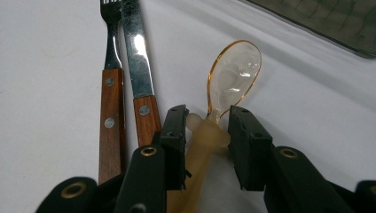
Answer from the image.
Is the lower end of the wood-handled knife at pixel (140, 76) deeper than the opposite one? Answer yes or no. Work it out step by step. Ends: lower (151, 144); upper (129, 0)
Axis, upper to lower (right, down, forward): x=0.22, y=0.89, z=-0.39
Result: No
